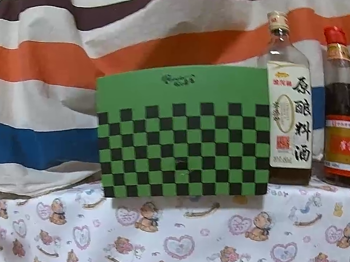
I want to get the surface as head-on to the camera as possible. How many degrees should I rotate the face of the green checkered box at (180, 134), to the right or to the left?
Turn it 6° to the right

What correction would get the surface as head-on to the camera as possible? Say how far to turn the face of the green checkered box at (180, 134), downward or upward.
0°

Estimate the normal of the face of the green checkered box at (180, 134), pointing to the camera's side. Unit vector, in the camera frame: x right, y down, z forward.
x=-0.12, y=-0.02, z=-0.99

